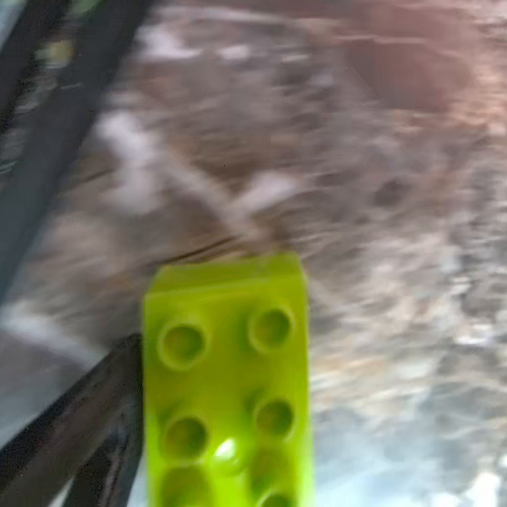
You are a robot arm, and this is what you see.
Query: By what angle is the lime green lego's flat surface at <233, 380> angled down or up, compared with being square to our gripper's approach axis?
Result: 30° up
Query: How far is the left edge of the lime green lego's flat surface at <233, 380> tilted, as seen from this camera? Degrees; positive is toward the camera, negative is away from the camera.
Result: -8
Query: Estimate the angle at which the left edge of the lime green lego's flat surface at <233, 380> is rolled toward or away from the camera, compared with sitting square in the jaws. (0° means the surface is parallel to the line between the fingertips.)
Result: 7° toward the camera
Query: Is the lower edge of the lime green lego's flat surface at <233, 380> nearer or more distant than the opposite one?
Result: more distant
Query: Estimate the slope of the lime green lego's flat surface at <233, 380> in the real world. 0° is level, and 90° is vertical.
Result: 8°
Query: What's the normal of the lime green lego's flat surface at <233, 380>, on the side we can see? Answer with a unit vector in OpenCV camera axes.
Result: (-0.10, 0.23, -0.97)
